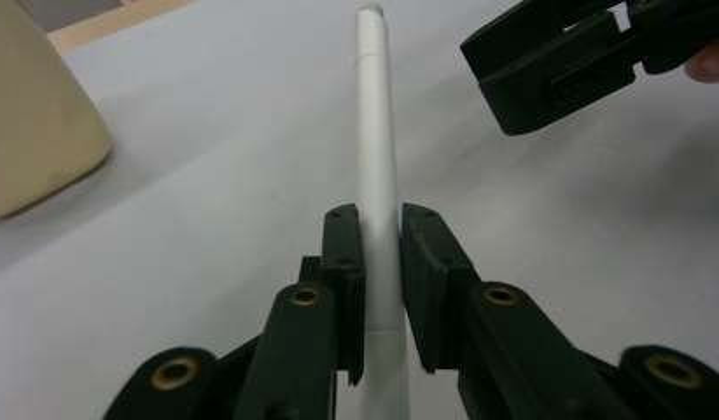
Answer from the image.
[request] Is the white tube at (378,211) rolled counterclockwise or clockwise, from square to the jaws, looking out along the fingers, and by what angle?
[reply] 2° counterclockwise
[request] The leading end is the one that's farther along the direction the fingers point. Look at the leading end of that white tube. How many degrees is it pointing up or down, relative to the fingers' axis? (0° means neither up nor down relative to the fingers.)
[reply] 49° up
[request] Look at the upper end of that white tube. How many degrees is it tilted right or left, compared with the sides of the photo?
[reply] 3° left
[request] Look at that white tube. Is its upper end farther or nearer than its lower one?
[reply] farther
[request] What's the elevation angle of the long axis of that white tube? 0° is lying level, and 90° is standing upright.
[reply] 14°
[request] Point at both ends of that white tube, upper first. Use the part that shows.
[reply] (366,5) and (390,419)
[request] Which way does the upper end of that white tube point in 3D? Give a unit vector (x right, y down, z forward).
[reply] (-0.03, -0.92, 0.39)
